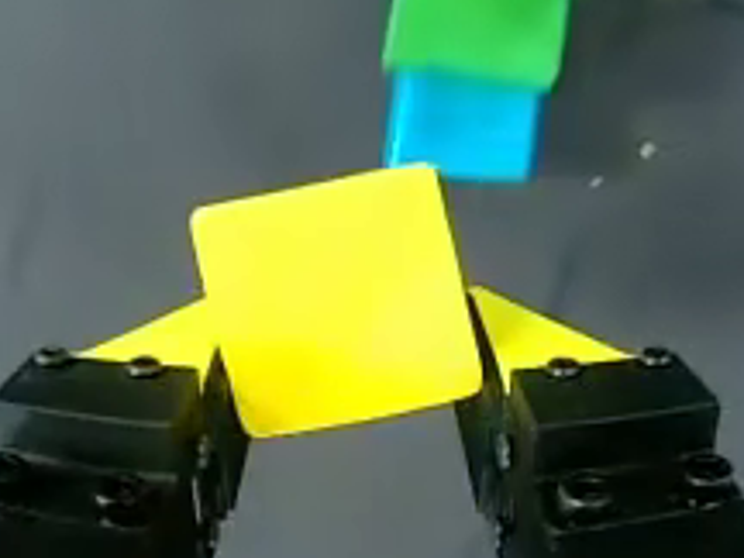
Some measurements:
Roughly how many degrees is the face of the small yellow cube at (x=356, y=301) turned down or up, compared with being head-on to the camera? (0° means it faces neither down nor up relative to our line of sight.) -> down by 8 deg
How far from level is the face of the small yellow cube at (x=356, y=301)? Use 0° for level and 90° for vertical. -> 6 deg
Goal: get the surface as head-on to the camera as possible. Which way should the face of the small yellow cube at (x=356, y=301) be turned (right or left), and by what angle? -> turn it right by 3 deg
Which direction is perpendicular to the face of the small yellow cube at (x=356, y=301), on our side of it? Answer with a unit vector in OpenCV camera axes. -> x=-0.03, y=0.10, z=-0.99
